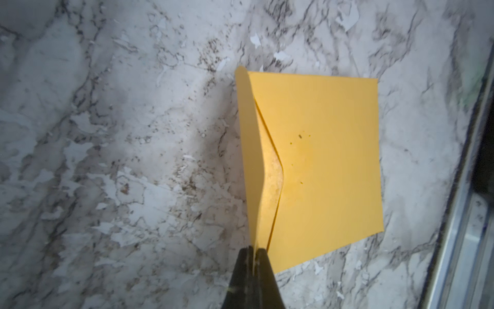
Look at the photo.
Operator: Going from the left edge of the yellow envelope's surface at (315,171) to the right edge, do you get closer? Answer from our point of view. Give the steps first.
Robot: Normal (right, down, forward): (0.29, 0.00, -0.96)
Result: no
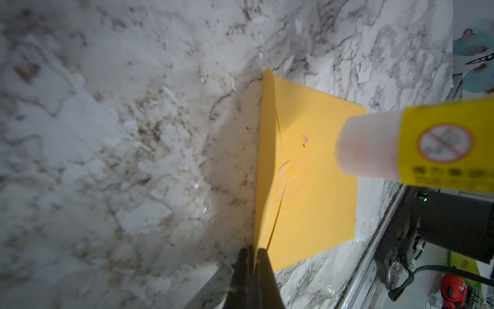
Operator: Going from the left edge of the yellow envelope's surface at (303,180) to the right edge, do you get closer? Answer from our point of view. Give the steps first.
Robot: Normal (right, down, forward): (0.53, 0.10, -0.85)
Result: no
